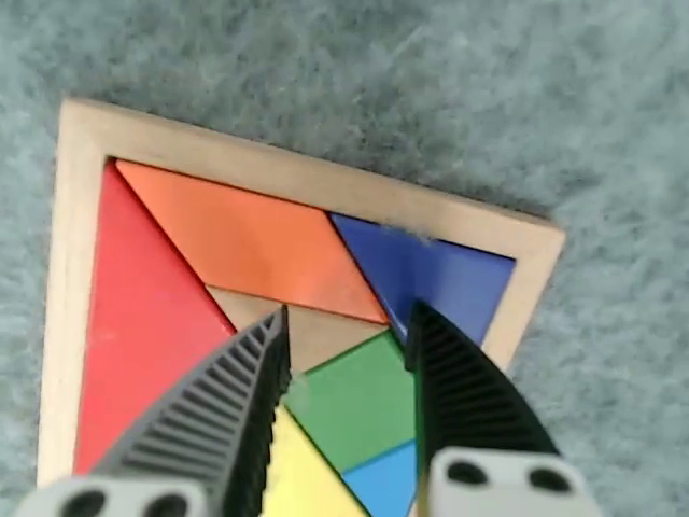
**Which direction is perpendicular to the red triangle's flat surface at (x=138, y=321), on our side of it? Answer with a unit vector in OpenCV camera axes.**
[0.03, 0.37, -0.93]

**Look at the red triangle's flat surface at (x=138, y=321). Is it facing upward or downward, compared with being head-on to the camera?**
Down.

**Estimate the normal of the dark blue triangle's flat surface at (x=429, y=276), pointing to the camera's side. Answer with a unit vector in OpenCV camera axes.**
[0.05, 0.34, -0.94]

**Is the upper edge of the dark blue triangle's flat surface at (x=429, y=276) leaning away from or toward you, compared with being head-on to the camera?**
Toward.

